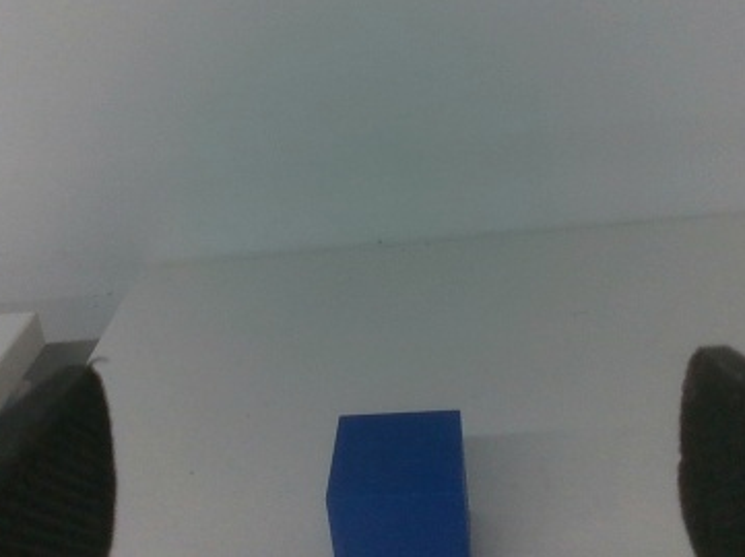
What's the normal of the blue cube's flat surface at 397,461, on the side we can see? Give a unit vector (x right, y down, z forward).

[-0.12, -0.87, -0.48]

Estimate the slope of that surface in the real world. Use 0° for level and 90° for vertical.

2°

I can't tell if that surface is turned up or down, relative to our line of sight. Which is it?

up

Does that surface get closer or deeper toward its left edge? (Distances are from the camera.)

deeper

